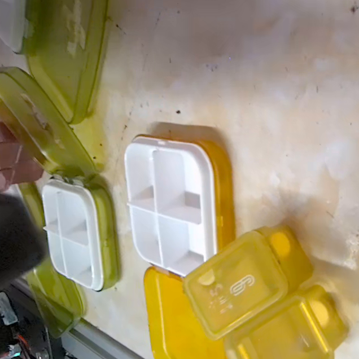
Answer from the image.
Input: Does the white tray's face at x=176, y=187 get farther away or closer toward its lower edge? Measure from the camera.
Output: farther away
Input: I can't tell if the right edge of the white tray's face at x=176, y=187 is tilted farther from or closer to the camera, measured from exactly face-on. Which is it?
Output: closer to the camera
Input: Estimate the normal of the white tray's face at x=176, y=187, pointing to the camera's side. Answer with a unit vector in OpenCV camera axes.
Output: [-0.82, 0.15, -0.56]
